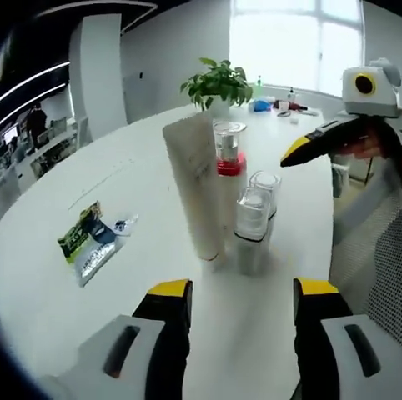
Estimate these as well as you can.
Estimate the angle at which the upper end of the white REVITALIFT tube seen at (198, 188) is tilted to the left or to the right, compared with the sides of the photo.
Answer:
10° left
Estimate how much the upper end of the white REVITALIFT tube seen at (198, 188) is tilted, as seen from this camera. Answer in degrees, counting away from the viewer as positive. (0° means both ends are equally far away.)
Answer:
-41
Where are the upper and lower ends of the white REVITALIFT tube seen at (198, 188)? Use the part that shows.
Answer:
(187, 115) and (213, 261)
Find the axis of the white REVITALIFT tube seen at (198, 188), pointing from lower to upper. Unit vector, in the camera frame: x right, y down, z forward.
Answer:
x=-0.14, y=-0.78, z=-0.61
